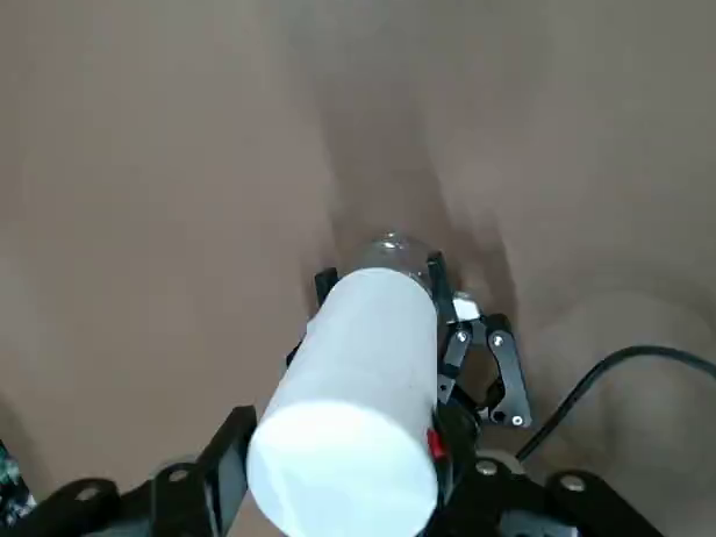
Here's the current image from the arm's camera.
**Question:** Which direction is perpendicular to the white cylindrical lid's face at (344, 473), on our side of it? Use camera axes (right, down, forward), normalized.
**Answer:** x=-0.12, y=0.20, z=-0.97

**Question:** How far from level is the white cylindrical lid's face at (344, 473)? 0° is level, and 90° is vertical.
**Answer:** 8 degrees

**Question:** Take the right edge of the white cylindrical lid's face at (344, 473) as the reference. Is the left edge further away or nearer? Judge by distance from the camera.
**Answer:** Further away

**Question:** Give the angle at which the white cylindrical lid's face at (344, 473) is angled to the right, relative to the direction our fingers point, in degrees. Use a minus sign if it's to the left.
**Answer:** -5

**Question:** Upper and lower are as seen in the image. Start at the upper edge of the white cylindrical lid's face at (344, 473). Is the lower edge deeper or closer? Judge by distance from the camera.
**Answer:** Deeper

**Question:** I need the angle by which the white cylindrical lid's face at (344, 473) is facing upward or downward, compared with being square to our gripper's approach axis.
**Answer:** 4 degrees downward

